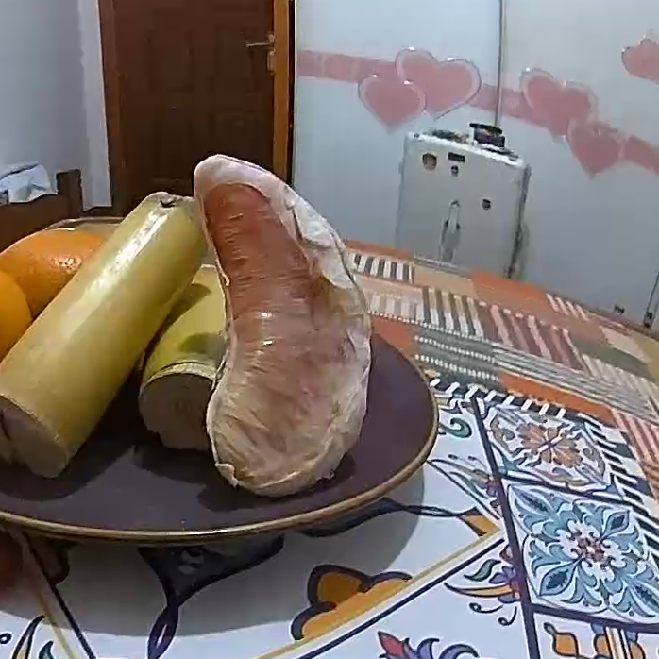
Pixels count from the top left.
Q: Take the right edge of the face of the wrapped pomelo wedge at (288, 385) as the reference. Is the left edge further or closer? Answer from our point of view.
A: Closer.
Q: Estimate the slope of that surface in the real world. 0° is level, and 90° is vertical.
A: 51 degrees.
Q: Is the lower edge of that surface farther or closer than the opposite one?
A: Closer.
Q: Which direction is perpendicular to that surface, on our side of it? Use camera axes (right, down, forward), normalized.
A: x=0.34, y=-0.29, z=-0.90
